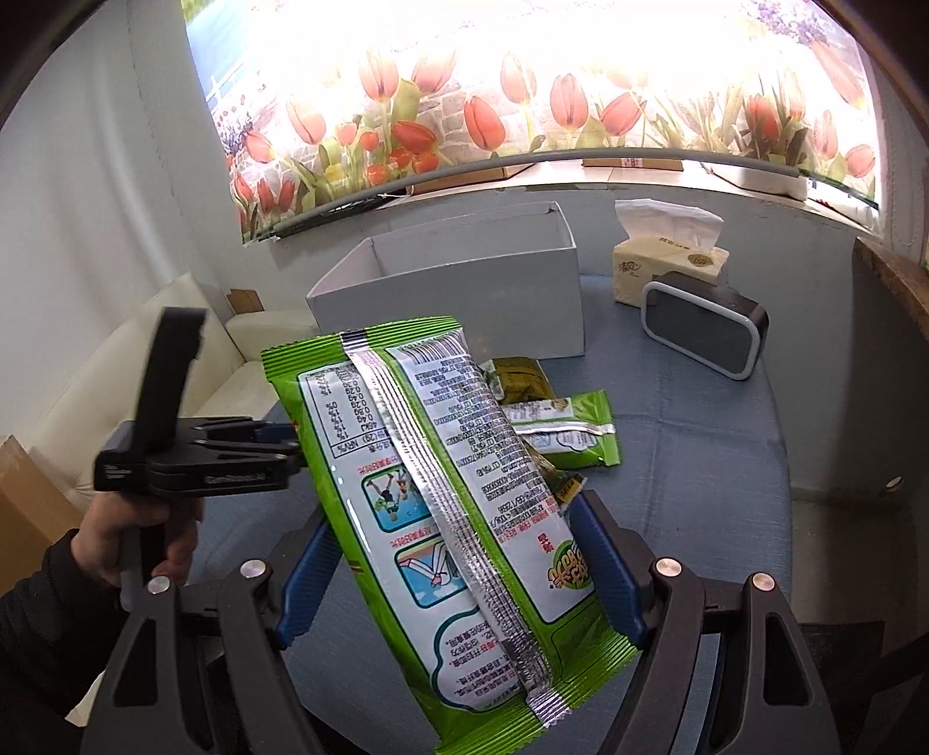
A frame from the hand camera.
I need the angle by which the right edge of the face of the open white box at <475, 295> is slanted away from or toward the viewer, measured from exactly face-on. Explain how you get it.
Normal (right, down, forward): x=-0.13, y=0.63, z=-0.76
Result: Toward by 7°
